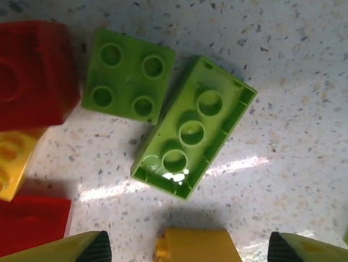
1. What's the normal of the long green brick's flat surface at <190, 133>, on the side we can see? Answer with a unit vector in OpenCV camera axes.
[0.11, 0.28, -0.95]
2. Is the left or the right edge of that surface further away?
Right
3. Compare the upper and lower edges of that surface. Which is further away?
Lower
